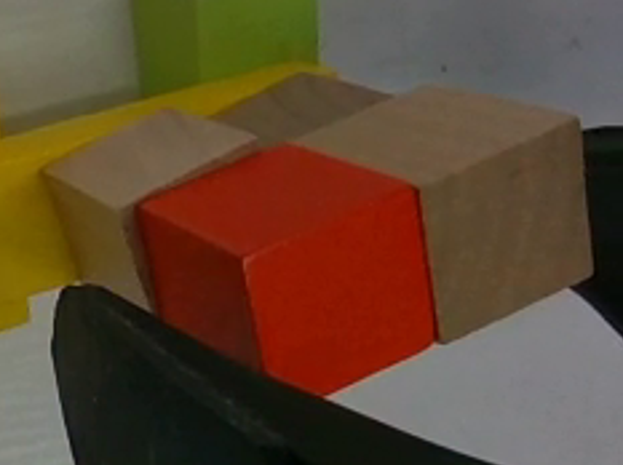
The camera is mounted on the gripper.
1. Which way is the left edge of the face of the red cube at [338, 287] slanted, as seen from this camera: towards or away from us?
Towards us.
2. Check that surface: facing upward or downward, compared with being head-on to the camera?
Downward.
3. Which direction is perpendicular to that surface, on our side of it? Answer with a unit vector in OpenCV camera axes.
[0.64, 0.26, -0.72]
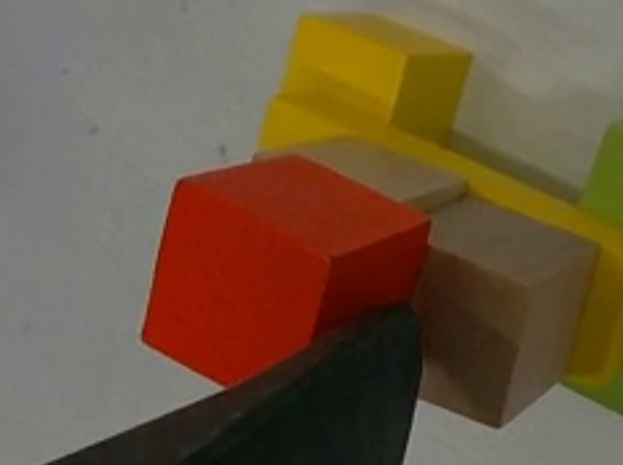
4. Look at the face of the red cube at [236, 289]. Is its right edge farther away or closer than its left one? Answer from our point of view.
Closer.
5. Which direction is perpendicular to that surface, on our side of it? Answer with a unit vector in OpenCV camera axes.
[-0.56, 0.16, -0.81]
